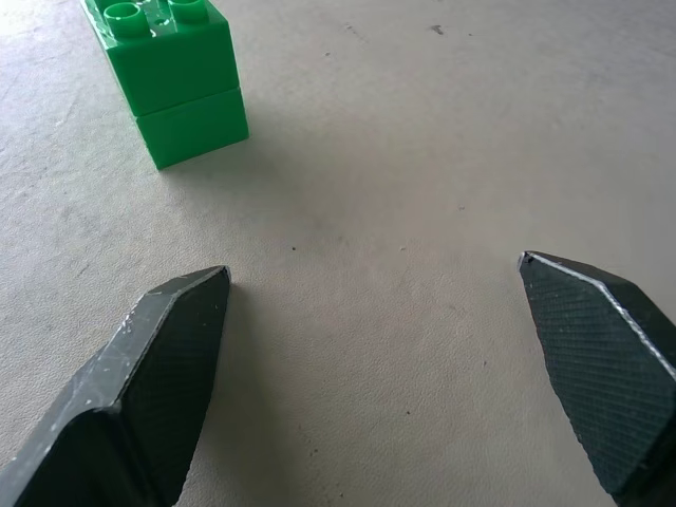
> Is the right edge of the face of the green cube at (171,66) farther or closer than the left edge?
farther
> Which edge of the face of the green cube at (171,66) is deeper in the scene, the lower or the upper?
lower
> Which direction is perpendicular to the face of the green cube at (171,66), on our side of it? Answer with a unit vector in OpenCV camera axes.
[0.49, 0.72, -0.49]
